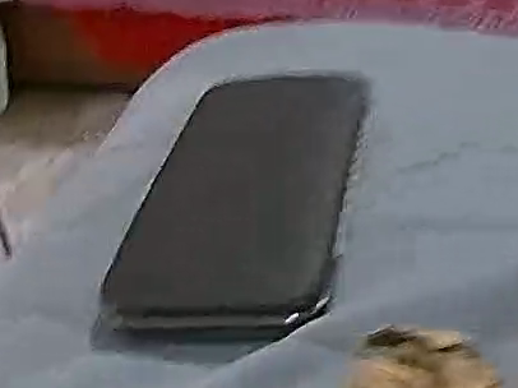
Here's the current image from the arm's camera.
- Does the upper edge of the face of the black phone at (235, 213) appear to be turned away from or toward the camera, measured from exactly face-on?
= Away.
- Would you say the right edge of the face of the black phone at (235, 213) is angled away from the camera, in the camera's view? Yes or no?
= No.
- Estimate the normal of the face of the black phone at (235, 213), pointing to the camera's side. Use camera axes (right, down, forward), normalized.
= x=-0.17, y=-0.81, z=-0.56
